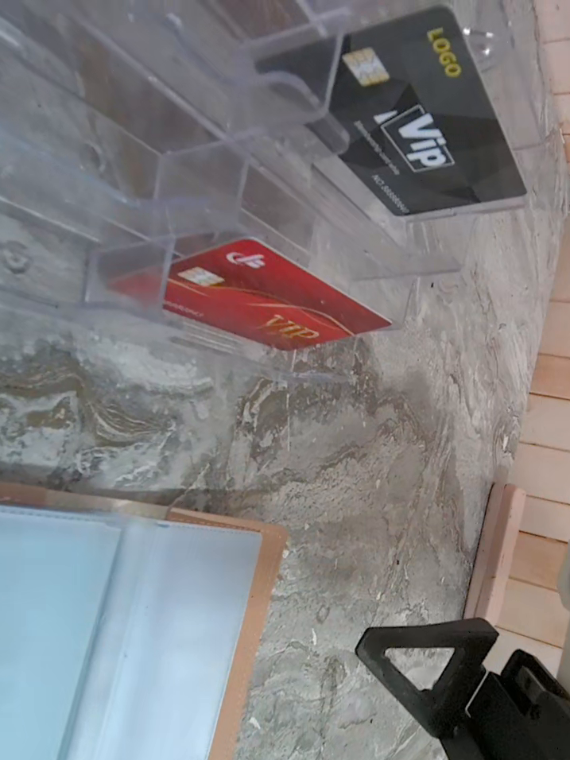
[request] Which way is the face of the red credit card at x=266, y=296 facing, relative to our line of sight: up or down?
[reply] Down.
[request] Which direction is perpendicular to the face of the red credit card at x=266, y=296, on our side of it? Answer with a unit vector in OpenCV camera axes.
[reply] [0.07, 0.97, -0.23]
